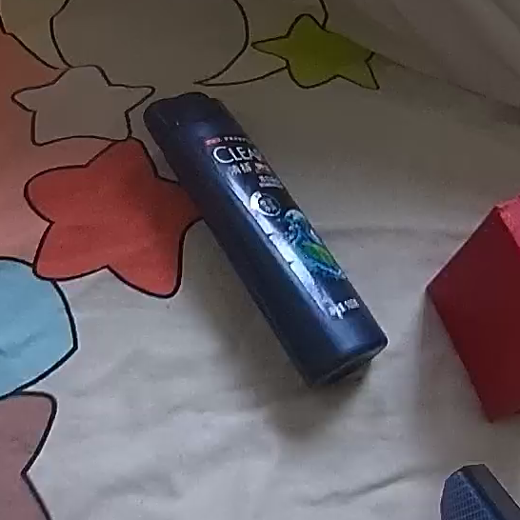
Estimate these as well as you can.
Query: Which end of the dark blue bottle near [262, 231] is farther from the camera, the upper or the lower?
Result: Upper.
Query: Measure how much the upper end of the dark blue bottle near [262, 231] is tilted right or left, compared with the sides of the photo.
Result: Left by 33 degrees.
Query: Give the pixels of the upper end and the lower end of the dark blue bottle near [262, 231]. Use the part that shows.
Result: [170, 91] and [350, 373]
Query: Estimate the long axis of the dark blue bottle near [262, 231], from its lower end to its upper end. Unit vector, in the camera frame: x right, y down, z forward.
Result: [-0.50, -0.80, 0.33]
